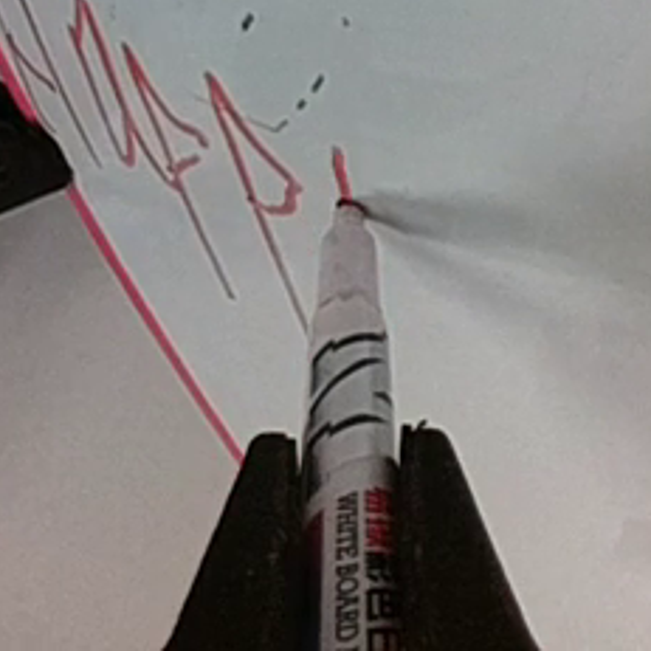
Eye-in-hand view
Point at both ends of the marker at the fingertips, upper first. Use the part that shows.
(346, 187) and (355, 650)

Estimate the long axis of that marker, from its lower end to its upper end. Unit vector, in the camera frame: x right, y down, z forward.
[0.01, -0.51, 0.86]

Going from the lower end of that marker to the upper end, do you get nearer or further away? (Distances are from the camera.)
further away

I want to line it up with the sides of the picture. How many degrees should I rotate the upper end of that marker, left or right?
turn it right by 1°

